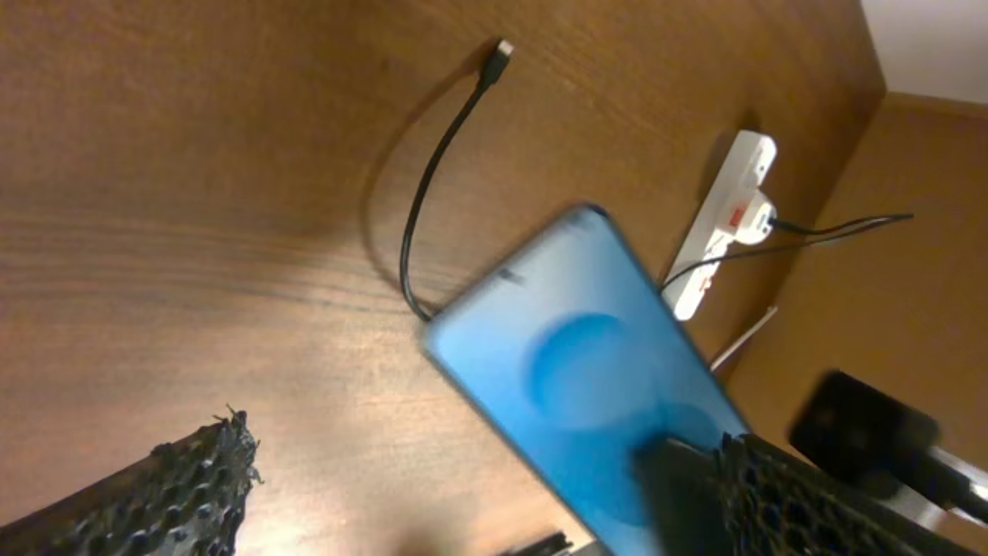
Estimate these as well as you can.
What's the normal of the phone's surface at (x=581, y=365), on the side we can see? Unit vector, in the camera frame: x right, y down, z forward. [0.17, 0.25, -0.95]
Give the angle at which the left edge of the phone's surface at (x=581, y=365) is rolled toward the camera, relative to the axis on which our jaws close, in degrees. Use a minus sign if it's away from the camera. 10
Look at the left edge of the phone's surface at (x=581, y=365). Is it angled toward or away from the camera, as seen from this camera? Toward
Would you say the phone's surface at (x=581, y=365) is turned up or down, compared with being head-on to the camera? Down
